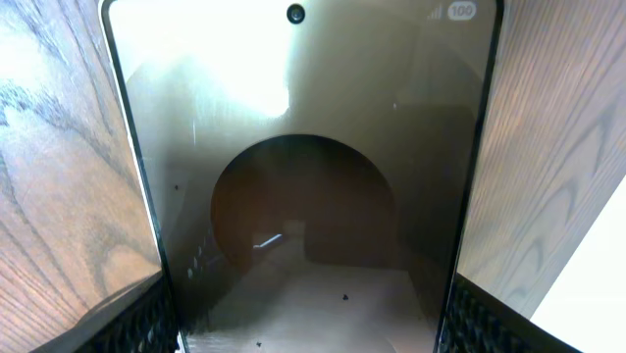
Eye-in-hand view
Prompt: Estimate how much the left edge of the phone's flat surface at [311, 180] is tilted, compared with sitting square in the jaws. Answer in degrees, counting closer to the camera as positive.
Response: -1

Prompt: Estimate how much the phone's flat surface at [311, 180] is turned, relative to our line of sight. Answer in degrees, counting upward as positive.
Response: -22

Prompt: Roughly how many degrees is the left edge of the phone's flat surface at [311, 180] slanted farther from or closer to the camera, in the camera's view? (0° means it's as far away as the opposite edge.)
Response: Farther by 3°.

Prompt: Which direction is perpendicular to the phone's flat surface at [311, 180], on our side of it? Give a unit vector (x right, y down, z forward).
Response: (-0.04, 0.37, -0.93)

